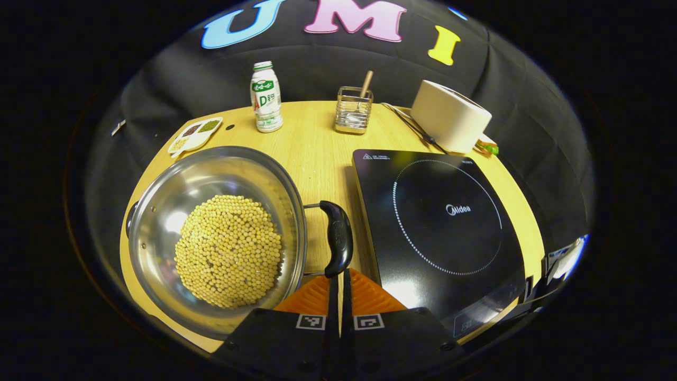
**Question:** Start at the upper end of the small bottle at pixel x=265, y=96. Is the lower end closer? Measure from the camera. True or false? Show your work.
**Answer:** Ends: lower x=270, y=131; upper x=263, y=61
Axis, upper to lower (right, down, forward): x=-0.06, y=0.67, z=0.74
Result: false

